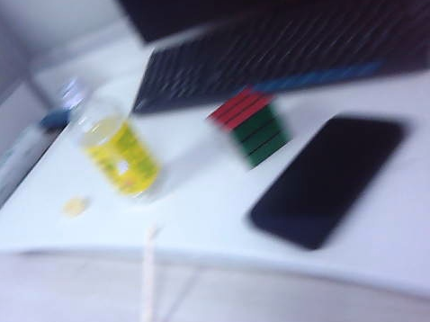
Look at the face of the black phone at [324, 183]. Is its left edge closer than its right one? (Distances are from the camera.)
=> No
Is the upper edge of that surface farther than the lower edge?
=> Yes
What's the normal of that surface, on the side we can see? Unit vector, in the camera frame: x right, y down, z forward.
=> [-0.42, -0.72, -0.55]
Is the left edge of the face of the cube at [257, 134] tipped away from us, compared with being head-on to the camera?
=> No
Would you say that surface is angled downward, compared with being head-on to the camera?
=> Yes
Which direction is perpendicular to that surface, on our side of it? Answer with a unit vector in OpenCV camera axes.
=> [0.47, 0.35, -0.81]
